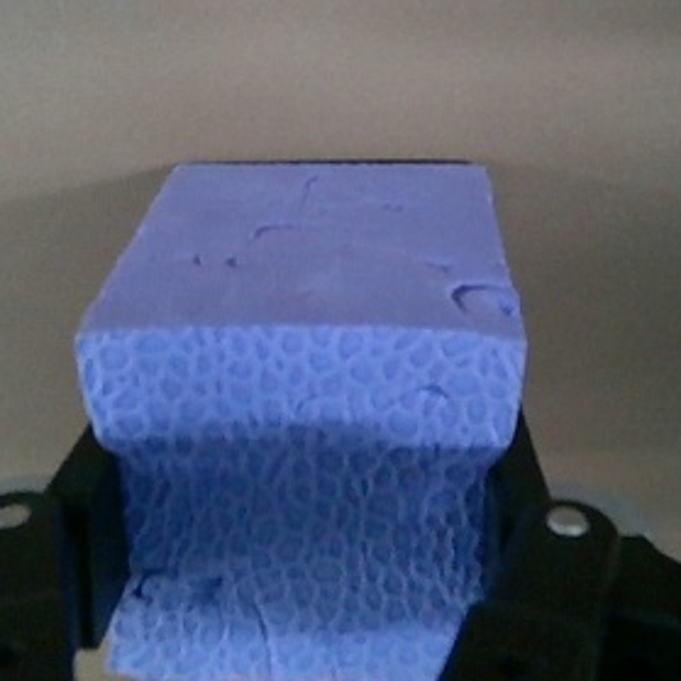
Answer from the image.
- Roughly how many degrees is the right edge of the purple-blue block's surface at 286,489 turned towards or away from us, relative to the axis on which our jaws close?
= 0°.
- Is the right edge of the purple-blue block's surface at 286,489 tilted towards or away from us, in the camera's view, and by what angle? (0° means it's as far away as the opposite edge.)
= Towards by 6°.
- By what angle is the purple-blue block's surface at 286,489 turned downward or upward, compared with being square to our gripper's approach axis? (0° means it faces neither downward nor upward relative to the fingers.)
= Down by 9°.
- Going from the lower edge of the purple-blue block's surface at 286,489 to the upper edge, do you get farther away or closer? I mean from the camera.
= Closer.
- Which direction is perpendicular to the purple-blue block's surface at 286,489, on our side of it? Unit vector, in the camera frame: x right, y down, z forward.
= (-0.04, 0.48, -0.88)
